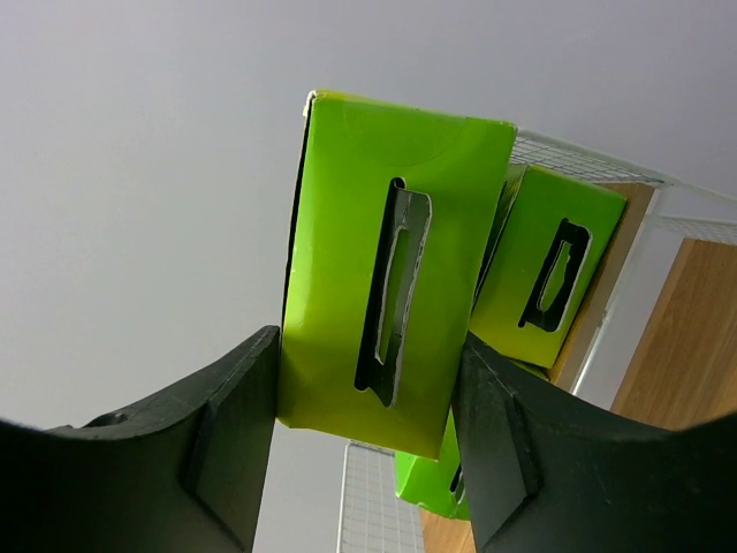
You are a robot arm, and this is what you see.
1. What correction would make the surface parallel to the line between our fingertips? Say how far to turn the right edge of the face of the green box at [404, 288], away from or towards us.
turn it 3 deg away from us
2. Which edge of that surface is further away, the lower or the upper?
the lower edge
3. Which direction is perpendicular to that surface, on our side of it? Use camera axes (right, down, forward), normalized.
[-0.05, 0.21, -0.98]
